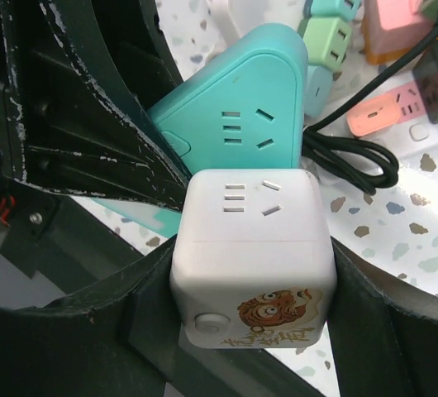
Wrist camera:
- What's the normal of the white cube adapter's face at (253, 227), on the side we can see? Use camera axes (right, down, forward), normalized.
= (-0.09, -0.74, -0.67)
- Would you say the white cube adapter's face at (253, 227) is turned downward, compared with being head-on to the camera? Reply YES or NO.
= NO
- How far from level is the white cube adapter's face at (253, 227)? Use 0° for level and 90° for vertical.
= 50°
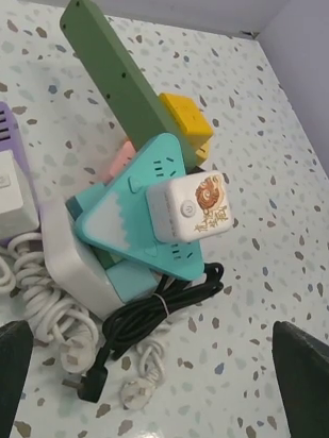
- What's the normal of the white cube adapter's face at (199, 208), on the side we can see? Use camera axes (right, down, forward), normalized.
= (0.39, -0.06, -0.92)
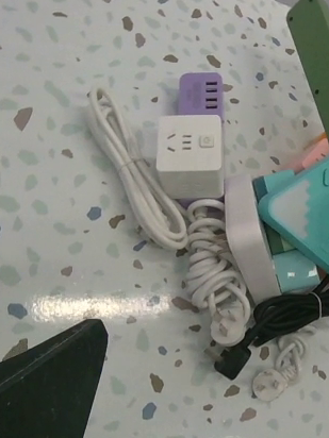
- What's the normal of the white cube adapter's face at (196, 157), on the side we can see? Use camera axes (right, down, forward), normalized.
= (-0.17, -0.36, -0.92)
